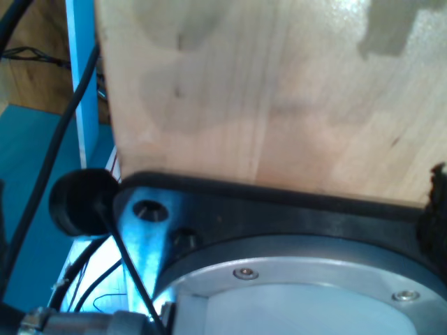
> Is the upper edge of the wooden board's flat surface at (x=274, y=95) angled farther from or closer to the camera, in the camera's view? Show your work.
Normal (right, down, forward): x=-0.09, y=0.72, z=-0.68
Result: closer
